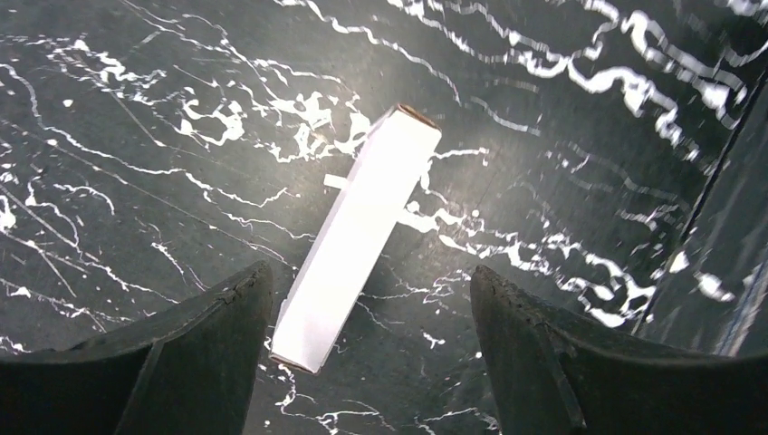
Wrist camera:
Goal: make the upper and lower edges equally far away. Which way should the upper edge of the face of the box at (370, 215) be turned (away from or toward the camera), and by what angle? turn it 2° away from the camera
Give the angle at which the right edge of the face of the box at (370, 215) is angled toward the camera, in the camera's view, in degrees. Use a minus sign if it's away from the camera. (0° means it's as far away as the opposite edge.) -2
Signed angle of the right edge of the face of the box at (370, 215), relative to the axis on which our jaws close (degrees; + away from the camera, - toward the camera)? 3
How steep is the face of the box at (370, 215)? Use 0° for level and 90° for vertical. 2°
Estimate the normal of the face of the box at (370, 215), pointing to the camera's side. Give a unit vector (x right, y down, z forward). (0.07, 0.04, -1.00)
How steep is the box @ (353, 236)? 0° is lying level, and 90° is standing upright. 1°
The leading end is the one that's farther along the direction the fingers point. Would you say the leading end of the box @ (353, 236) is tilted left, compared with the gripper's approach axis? no
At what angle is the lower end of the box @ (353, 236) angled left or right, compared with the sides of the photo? 28° left
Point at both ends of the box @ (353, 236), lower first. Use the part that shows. (284, 365) and (420, 113)
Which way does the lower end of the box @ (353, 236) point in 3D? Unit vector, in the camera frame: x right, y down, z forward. (-0.47, 0.88, -0.01)
